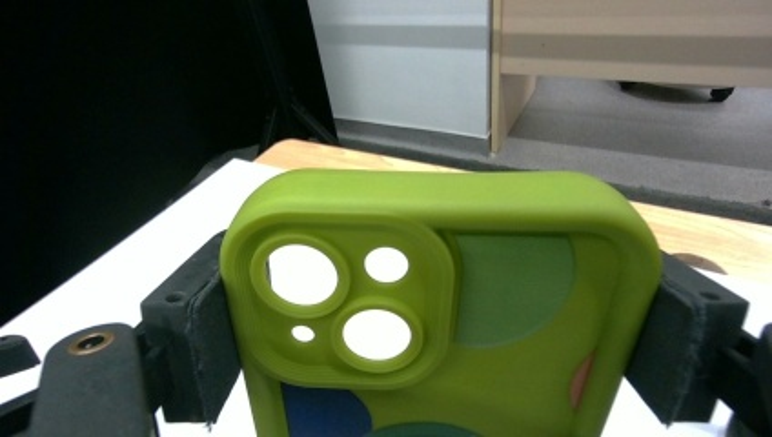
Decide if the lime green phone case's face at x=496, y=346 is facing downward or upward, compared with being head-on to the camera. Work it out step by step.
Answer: Normal (right, down, forward): [-0.03, 0.39, -0.92]
Result: downward
